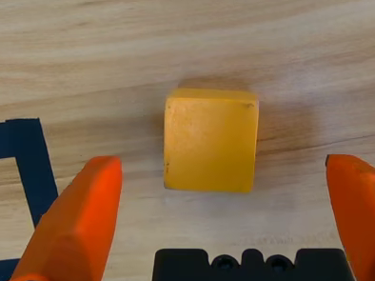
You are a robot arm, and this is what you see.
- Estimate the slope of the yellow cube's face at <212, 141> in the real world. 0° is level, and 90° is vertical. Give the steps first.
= Normal (right, down, forward): x=-0.12, y=0.25, z=-0.96
Up: x=-0.13, y=0.24, z=-0.96
Result: 1°
